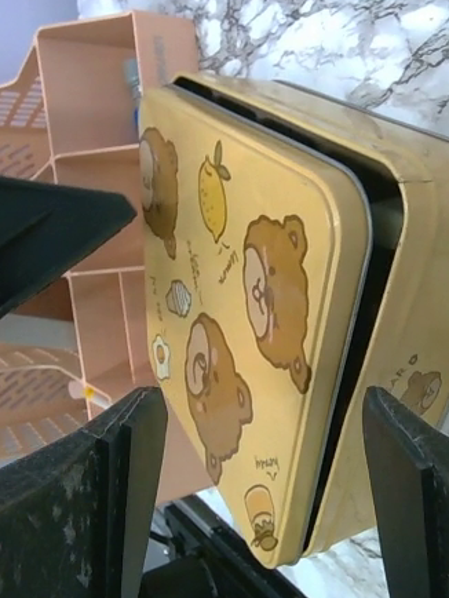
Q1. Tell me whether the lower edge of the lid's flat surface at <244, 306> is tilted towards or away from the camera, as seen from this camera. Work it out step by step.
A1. Normal (right, down, forward): x=-0.90, y=0.15, z=-0.41
Result: away

